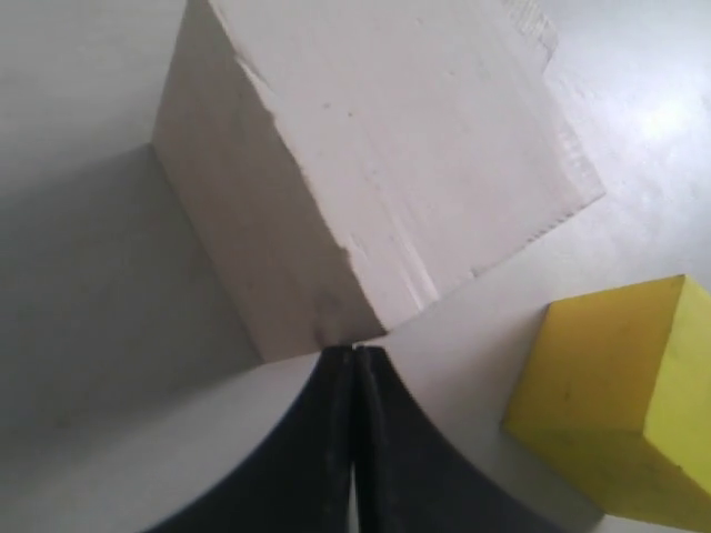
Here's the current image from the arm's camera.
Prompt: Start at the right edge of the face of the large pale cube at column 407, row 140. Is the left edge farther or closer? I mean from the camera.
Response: Closer.

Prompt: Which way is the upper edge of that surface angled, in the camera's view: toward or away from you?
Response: Away.

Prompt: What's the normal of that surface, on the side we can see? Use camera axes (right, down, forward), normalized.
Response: (0.44, -0.24, -0.86)

